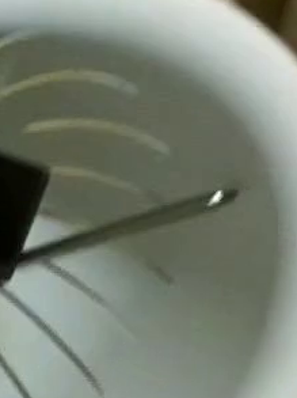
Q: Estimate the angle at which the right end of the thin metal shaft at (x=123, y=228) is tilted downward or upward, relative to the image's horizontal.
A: 17° up.
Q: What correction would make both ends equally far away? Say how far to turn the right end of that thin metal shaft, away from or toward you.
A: Turn it 20° away from me.
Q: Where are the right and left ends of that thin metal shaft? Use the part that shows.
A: (x=238, y=192) and (x=16, y=261)
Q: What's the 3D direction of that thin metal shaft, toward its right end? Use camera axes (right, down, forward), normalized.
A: (0.91, -0.28, -0.31)
